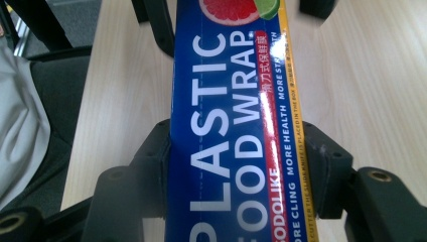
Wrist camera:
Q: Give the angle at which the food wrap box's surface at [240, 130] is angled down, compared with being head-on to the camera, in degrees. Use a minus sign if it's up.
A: -14
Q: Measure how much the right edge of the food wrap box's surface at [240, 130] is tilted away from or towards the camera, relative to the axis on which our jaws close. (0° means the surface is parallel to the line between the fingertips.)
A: Towards by 4 degrees
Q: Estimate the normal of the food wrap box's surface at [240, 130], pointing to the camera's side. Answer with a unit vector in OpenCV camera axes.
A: x=-0.06, y=-0.28, z=-0.96
